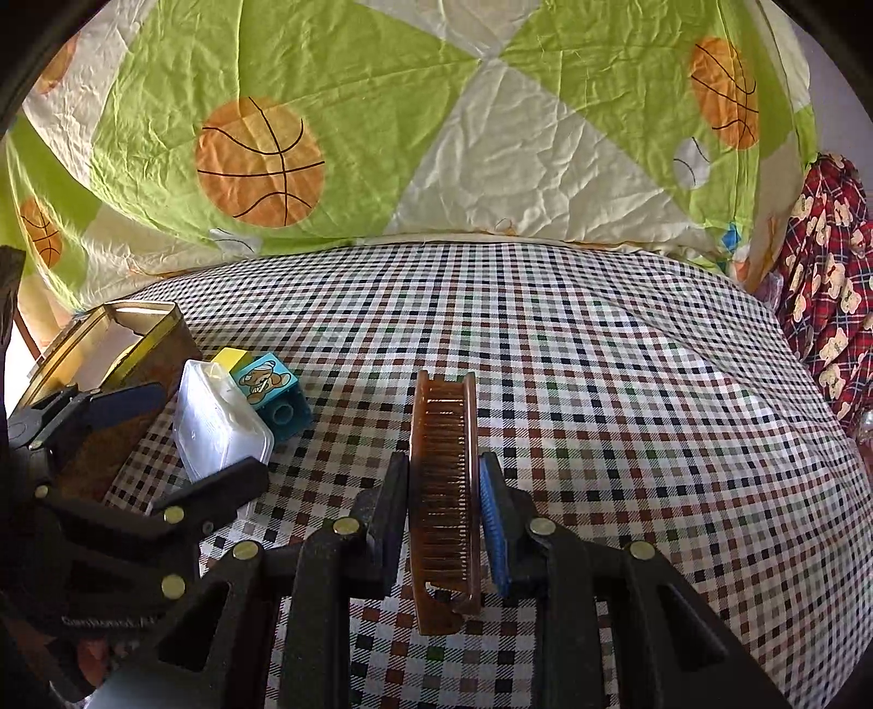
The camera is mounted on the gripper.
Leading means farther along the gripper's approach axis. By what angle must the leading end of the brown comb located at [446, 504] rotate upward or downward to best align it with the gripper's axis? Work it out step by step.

Ends: upper [443, 370]; lower [448, 635]
Axis, lower to upper (right, down, forward): [0.00, -0.79, 0.62]
Fingers: [0.01, -0.20, 0.98]
Result: Turn it downward by 41 degrees

